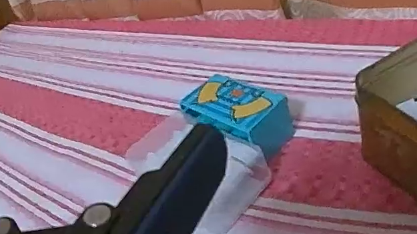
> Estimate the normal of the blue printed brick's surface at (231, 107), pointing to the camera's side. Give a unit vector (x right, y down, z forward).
x=-0.26, y=-0.77, z=-0.58
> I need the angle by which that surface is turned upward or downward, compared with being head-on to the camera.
54° upward
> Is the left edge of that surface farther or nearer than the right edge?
farther
